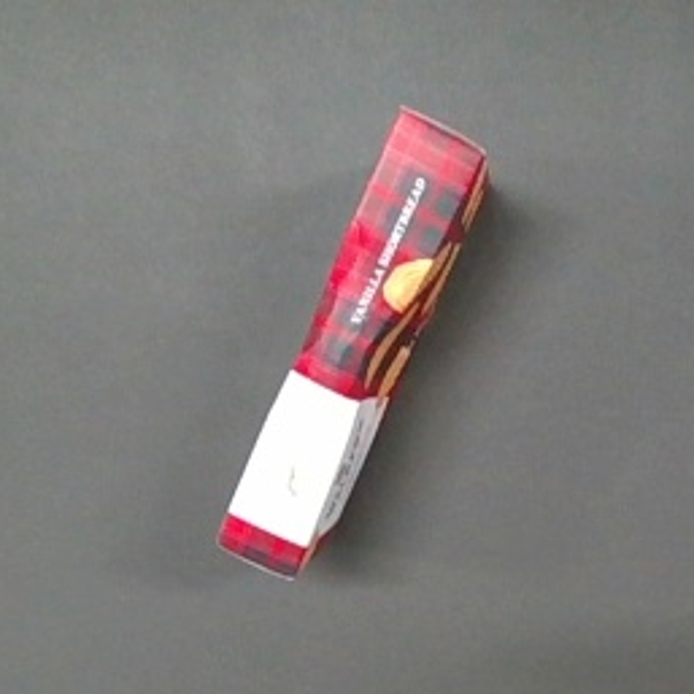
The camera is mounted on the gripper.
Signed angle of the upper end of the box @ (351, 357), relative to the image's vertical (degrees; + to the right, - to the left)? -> 25
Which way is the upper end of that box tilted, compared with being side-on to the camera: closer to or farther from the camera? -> closer
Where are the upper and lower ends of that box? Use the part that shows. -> (457, 134) and (254, 563)
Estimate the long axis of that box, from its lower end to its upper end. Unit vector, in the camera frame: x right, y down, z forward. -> [0.44, -0.89, -0.14]
